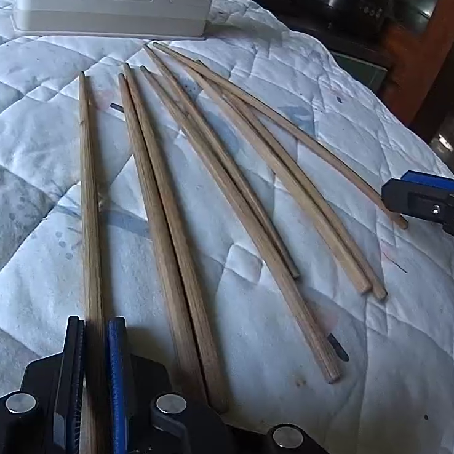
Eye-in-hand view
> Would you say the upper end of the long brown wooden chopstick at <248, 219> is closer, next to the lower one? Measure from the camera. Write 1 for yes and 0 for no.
0
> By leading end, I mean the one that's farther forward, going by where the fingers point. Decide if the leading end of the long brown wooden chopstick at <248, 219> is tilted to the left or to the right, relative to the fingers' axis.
left
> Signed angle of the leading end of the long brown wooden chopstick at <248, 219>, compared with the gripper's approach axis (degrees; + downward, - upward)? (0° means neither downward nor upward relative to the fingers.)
-36
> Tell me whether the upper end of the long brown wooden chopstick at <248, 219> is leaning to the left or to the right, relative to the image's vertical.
left
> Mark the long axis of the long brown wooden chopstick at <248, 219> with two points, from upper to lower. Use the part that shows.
<142, 67> and <335, 382>
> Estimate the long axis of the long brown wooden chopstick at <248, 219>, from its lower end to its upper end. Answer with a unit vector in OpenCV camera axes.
x=-0.44, y=-0.75, z=0.49
